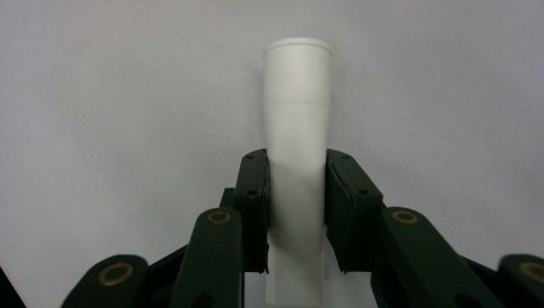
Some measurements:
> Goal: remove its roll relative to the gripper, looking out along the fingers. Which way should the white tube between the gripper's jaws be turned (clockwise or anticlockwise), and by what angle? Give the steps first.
Ends: upper (295,38); lower (297,306)
Axis, lower to upper (right, down, forward): (-0.01, -1.00, -0.02)
Fingers: (-0.01, -0.31, 0.95)
Result: Turn it clockwise by 1 deg
